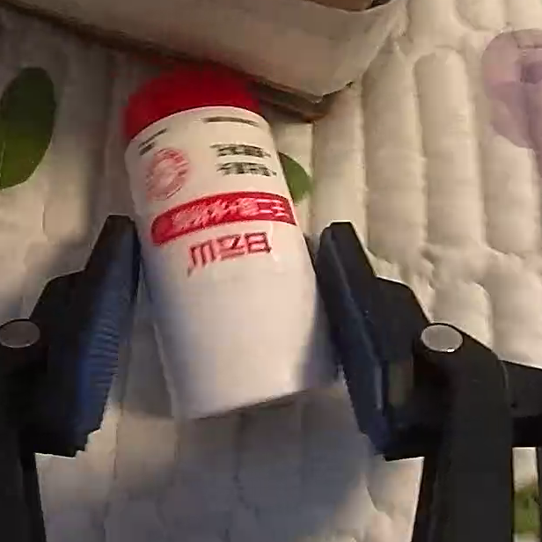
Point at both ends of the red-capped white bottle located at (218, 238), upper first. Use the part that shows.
(181, 68) and (259, 405)

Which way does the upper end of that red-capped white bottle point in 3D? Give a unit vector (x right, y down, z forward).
[-0.25, -0.95, 0.21]

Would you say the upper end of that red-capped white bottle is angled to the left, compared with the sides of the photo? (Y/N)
Y

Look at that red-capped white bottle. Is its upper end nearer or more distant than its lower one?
more distant

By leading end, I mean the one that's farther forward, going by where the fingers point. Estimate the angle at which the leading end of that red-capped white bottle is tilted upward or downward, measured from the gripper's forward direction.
up by 43 degrees

